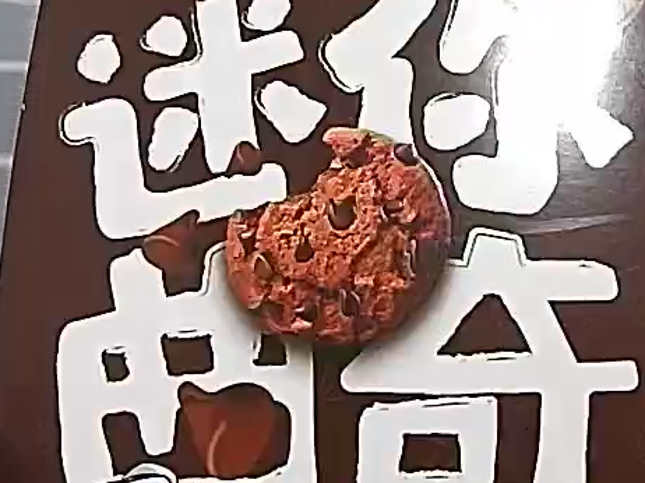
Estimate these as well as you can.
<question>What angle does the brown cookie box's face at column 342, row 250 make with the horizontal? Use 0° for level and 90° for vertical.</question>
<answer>23°</answer>
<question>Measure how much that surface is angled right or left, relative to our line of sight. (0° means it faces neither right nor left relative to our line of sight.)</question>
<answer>9° left</answer>
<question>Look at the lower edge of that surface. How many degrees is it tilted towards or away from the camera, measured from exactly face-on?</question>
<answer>13° towards the camera</answer>
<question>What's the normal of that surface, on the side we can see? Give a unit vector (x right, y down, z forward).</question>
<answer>[-0.17, -0.24, -0.96]</answer>
